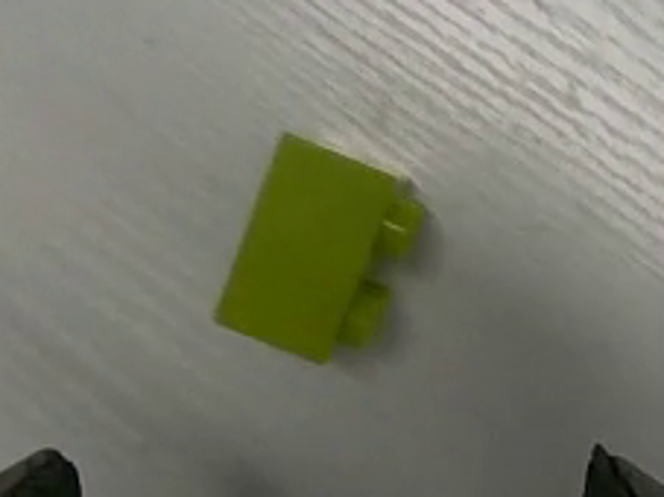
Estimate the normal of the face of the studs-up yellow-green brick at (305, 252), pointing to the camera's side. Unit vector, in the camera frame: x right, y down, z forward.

[-0.15, 0.06, -0.99]

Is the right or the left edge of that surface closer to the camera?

the right edge

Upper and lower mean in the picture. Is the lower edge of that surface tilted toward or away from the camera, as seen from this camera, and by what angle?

4° away from the camera

